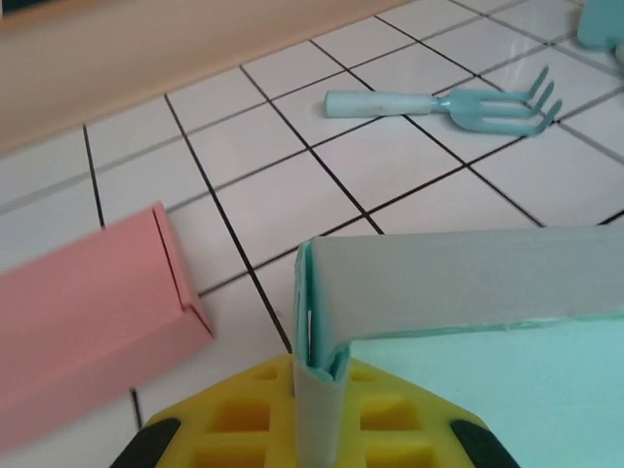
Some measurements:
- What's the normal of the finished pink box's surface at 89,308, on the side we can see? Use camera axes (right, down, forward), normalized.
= (-0.14, -0.61, -0.78)
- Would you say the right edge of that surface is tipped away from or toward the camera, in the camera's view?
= Toward
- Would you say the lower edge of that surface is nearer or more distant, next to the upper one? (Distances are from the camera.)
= Nearer
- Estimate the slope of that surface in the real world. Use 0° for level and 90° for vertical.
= 1°
